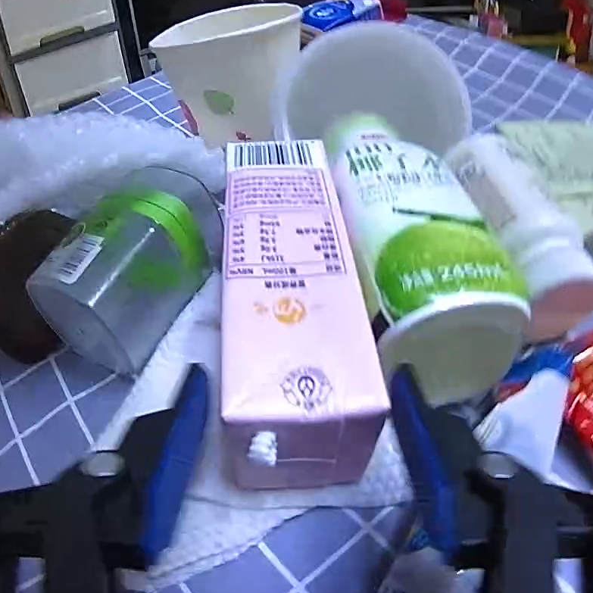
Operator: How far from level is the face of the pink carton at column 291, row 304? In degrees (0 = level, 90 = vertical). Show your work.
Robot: Normal (right, down, forward): (-0.05, -0.64, -0.77)
Up: (-0.06, -0.65, -0.76)
Result: 1 degree
